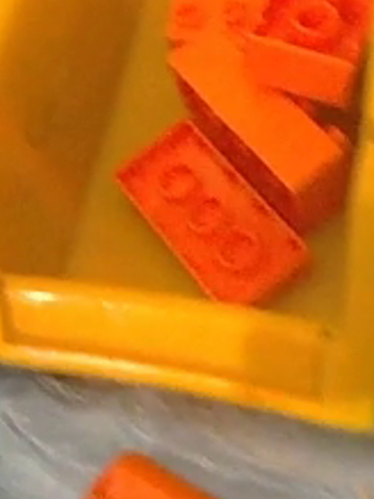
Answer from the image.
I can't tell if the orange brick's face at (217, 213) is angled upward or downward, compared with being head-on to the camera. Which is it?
up

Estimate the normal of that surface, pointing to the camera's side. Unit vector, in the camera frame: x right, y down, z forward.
[-0.30, -0.34, -0.89]

